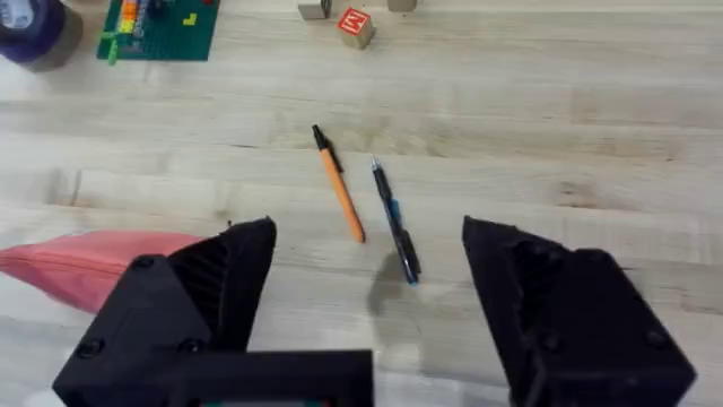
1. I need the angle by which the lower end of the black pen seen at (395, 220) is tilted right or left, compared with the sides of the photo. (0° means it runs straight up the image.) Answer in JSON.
{"direction": "right", "degrees": 20}
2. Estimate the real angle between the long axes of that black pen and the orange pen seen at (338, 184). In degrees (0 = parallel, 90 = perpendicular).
3 degrees
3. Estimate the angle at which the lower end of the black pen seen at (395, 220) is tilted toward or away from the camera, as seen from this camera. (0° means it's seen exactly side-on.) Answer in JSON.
{"direction": "toward", "degrees": 13}
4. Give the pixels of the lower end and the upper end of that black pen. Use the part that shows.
(417, 284) and (372, 157)
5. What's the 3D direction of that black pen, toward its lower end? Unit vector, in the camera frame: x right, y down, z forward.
[0.31, 0.91, -0.27]
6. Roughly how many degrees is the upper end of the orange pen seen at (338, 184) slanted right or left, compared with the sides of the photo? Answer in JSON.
{"direction": "left", "degrees": 21}
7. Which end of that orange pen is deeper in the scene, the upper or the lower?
Upper
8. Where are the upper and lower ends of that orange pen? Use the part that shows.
(315, 124) and (361, 243)
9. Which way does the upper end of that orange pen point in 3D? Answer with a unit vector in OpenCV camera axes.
[-0.36, -0.90, 0.25]
